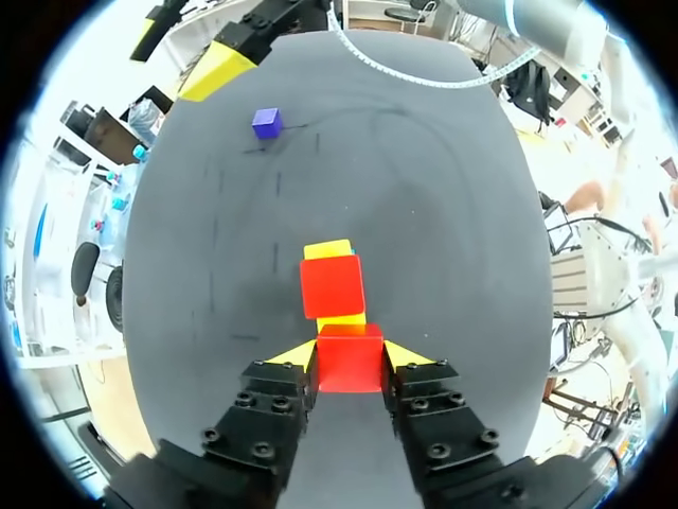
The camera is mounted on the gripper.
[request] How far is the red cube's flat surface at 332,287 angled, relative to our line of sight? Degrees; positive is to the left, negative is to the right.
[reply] 5
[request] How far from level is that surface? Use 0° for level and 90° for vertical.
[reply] 1 degree.
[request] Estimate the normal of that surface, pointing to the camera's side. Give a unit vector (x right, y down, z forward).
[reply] [-0.06, -0.17, -0.98]
